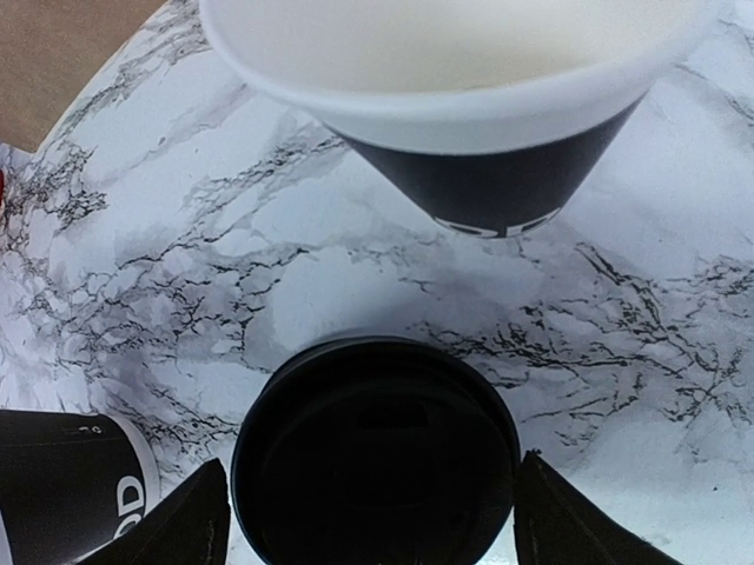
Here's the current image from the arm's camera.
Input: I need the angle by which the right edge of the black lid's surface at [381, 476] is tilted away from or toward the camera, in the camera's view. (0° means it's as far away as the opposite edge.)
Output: 3° away.
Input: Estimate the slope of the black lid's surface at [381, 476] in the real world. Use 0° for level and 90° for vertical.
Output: 19°.
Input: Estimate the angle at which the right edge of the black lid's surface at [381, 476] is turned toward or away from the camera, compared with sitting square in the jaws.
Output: 1° away.
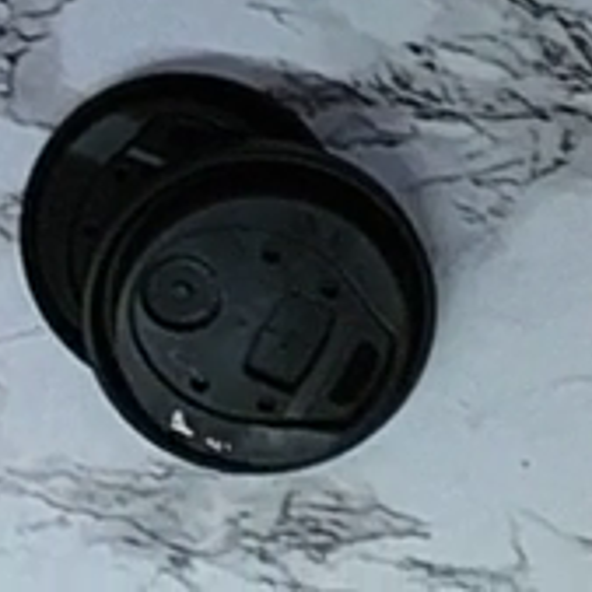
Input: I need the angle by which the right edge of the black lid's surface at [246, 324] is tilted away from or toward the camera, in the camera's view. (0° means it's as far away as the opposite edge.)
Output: 2° away.
